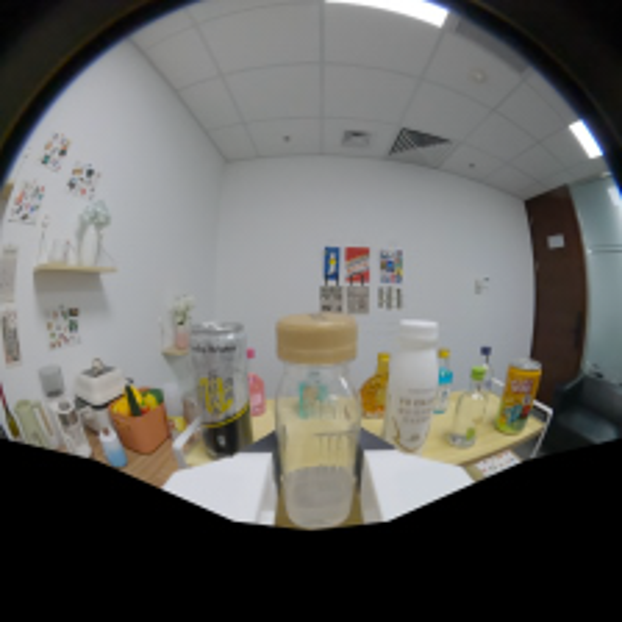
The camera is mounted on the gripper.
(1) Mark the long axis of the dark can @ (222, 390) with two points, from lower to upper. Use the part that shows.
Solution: (232, 455) and (216, 323)
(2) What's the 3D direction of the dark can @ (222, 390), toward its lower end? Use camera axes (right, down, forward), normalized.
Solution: [0.00, 1.00, 0.08]
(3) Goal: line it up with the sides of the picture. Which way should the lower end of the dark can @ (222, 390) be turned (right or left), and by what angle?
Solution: Turn it left by 7 degrees
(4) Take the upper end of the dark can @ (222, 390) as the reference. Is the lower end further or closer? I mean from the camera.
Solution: Further
